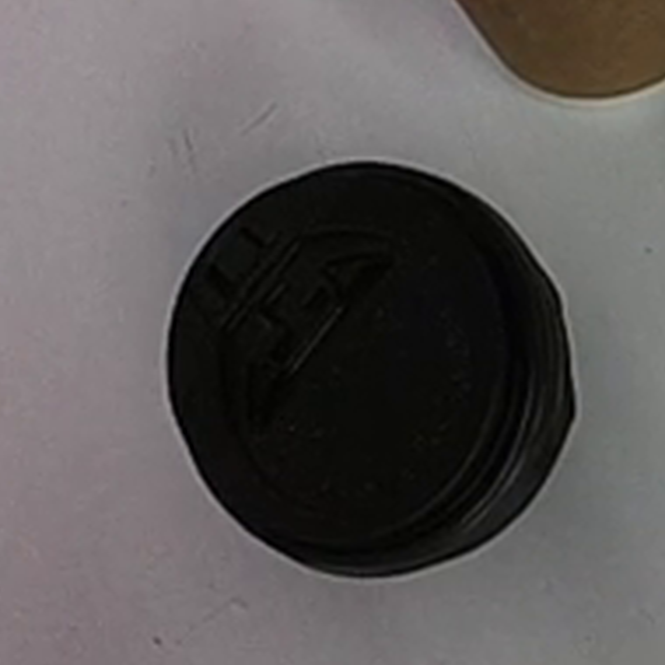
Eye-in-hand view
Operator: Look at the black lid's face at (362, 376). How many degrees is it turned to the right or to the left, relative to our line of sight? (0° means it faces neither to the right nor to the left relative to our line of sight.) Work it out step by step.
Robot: Normal (right, down, forward): x=-0.37, y=-0.15, z=-0.92
Result: To the left by 21 degrees
